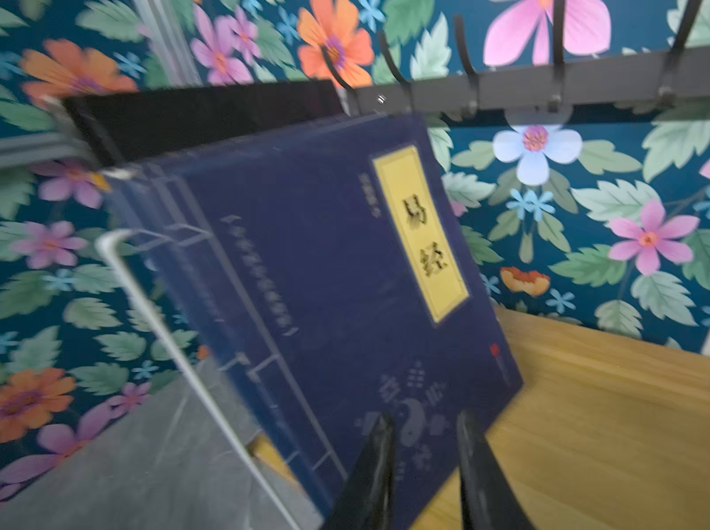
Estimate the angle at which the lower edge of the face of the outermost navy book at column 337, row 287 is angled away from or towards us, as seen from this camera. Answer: 7 degrees away from us.
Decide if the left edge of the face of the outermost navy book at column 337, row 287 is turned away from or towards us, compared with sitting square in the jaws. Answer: Towards us.
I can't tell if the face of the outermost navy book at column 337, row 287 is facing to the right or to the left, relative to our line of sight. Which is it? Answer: To the right.
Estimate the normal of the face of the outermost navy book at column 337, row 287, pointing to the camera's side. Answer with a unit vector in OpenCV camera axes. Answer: x=0.44, y=0.05, z=-0.90
